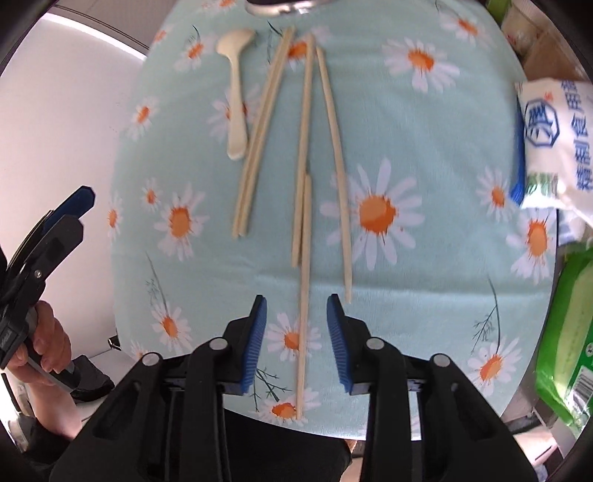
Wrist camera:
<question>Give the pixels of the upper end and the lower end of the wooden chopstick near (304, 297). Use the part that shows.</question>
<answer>(308, 174) and (298, 419)</answer>
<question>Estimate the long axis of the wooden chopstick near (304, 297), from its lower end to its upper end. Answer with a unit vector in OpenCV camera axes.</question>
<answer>[0.03, -1.00, -0.06]</answer>
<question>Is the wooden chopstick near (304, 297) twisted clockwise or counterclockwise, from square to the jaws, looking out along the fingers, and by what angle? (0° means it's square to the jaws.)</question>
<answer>clockwise by 1 degree</answer>
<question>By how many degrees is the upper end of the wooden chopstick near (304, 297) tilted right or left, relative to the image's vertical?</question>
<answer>right by 2 degrees</answer>
